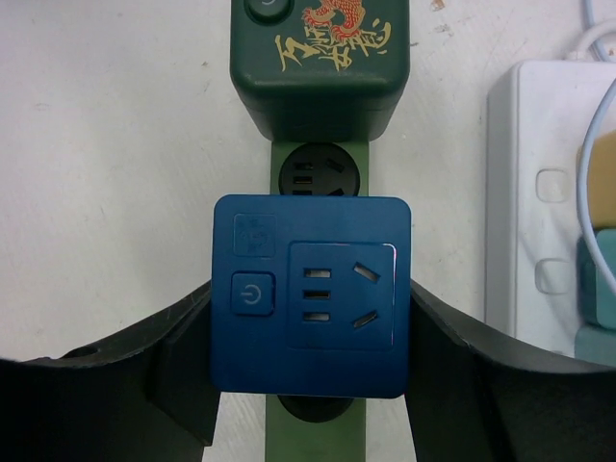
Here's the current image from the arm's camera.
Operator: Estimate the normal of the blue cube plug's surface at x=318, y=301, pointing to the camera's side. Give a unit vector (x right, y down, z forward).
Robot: [-0.05, -0.11, -0.99]
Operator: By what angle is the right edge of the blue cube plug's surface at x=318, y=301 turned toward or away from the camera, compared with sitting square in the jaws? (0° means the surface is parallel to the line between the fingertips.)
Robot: 1° toward the camera
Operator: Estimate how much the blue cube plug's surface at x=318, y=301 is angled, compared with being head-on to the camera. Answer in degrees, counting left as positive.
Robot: 1
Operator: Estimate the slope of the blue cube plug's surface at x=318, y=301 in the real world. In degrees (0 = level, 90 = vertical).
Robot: 4°
